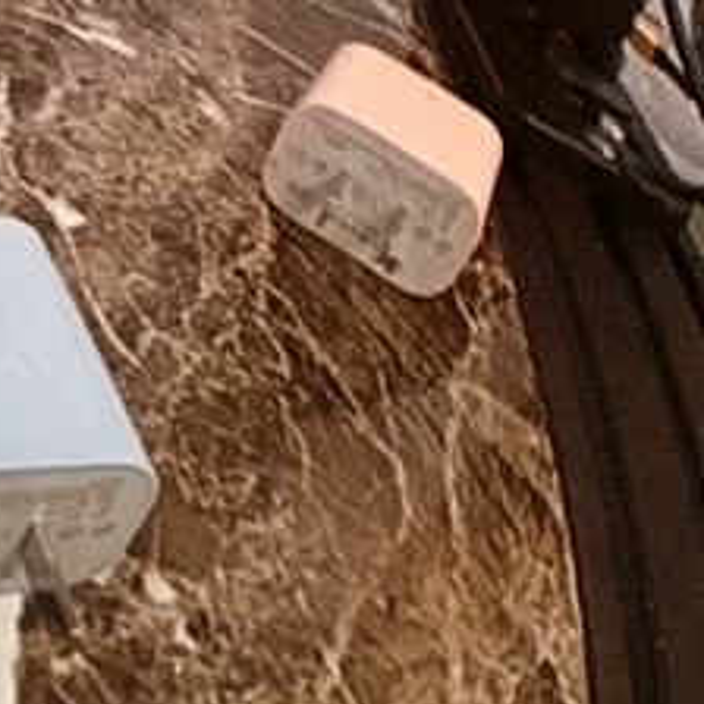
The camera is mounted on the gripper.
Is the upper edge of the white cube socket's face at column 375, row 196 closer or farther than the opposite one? Closer
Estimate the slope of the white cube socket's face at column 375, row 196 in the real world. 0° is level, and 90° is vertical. 90 deg
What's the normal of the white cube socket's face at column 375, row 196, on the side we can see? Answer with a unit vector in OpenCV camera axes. [-0.25, 0.48, -0.84]
